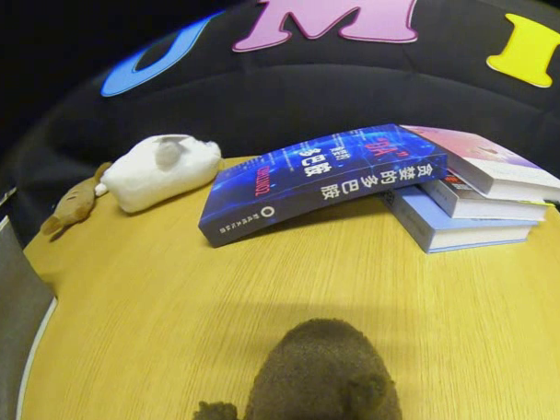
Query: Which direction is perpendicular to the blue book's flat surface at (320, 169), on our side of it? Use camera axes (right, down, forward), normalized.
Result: [-0.36, -0.80, -0.49]
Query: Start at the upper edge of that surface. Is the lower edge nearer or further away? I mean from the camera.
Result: nearer
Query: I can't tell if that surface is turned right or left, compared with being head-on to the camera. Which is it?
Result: left
